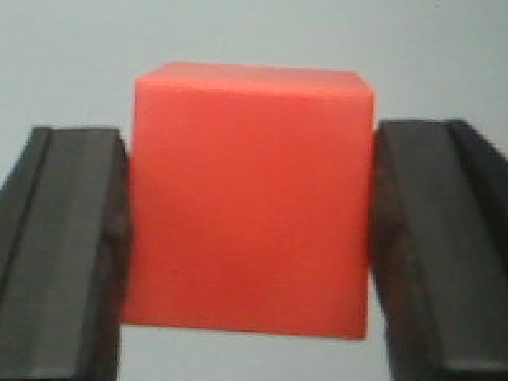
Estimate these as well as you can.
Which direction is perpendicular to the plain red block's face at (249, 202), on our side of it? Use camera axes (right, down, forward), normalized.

(-0.06, 0.32, -0.95)

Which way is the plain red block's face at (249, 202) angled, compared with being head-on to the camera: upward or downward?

Downward.

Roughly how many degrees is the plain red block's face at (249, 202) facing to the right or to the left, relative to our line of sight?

4° to the left.

